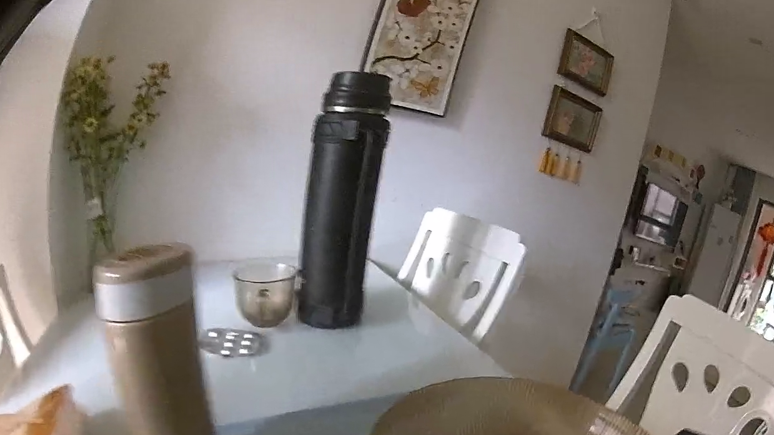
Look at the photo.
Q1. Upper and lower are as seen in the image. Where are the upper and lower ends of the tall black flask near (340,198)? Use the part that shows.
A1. (362,70) and (330,329)

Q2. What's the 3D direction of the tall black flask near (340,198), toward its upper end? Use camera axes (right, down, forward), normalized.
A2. (0.11, -0.99, -0.08)

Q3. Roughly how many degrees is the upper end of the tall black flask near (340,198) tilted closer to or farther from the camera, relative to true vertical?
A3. 3° farther from the camera

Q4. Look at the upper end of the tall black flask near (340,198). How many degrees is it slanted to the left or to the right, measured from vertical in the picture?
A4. 7° to the right

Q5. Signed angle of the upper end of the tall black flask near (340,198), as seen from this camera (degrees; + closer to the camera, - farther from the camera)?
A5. 3

